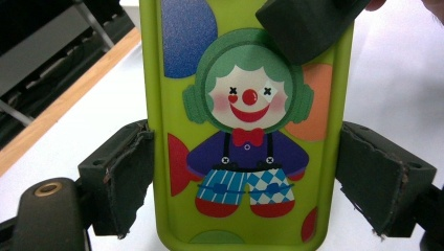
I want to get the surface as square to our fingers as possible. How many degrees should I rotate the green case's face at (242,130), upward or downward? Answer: Turn it down by 8 degrees.
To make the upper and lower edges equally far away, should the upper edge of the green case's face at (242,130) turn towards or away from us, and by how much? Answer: Turn it away from us by 12 degrees.
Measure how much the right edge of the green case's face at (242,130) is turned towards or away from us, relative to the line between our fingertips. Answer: 0 degrees.
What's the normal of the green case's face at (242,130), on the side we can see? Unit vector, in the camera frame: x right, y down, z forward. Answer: [0.00, 0.19, -0.98]
